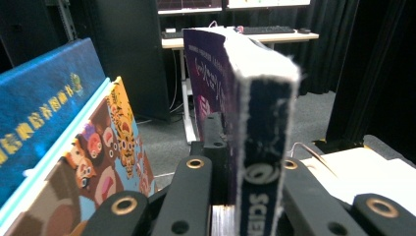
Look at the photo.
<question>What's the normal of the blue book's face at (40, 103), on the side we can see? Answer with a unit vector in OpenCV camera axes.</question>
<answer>x=0.98, y=-0.21, z=0.01</answer>
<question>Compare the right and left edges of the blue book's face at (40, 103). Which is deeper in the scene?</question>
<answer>Right</answer>
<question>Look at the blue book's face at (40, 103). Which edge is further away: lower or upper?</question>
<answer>Upper</answer>
